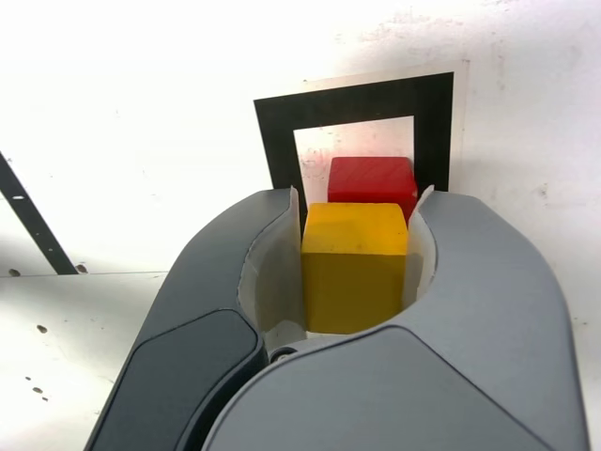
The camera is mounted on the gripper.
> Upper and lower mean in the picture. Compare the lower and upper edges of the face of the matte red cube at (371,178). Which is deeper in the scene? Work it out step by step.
Normal (right, down, forward): [-0.06, -0.83, -0.56]
Result: upper
